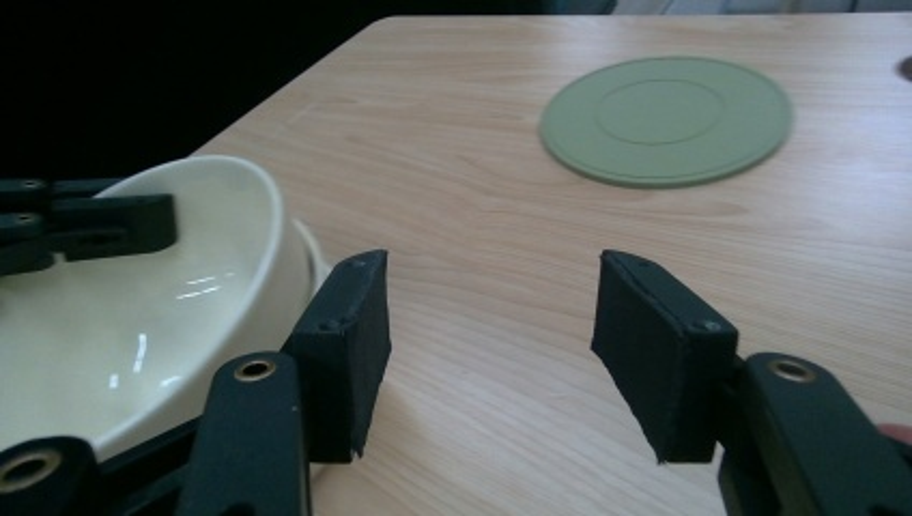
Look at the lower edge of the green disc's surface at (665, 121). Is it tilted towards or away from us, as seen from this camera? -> Towards us.
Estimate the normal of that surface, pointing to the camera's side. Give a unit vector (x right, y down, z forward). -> (-0.23, -0.67, -0.71)
